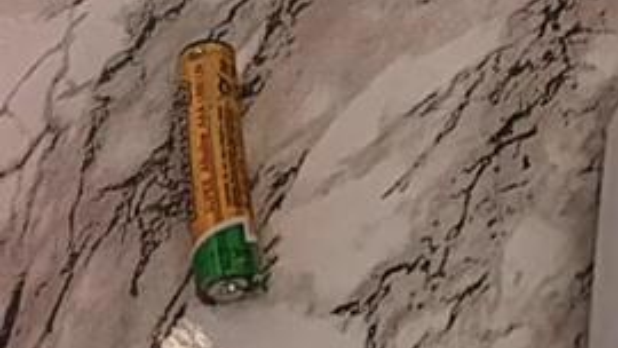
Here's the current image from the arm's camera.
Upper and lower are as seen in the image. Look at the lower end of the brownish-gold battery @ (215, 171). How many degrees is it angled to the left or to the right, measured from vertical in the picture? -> Right by 6°
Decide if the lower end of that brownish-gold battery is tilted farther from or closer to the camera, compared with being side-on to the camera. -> Closer
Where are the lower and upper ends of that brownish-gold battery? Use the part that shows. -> (233, 300) and (206, 41)
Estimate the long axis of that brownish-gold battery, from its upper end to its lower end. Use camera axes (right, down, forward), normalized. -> (0.17, 0.85, -0.50)
